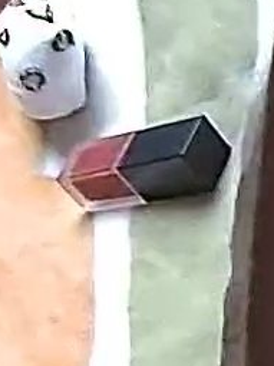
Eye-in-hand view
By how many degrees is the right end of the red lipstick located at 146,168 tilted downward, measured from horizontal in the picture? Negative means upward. -12
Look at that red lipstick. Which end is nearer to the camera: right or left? right
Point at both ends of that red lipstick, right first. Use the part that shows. 232,150 and 61,186
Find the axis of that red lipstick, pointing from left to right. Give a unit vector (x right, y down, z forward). [0.68, -0.12, -0.72]
